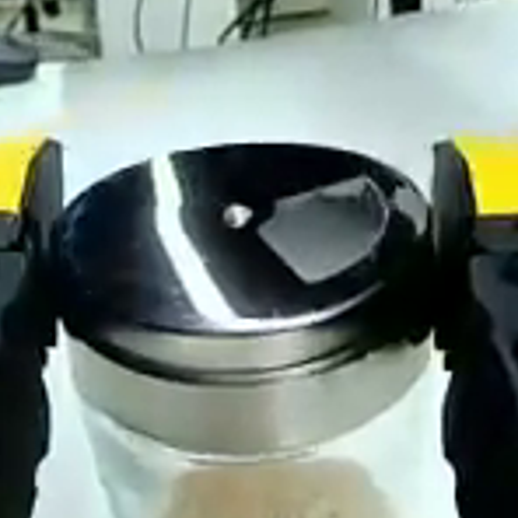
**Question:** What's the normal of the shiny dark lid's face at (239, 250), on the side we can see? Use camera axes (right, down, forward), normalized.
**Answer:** (-0.05, -0.75, -0.66)

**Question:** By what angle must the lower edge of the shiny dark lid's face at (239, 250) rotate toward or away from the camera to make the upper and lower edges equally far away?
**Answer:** Turn it 49 degrees away from the camera.

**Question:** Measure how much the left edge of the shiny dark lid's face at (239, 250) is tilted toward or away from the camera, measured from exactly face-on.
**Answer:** 5 degrees away.

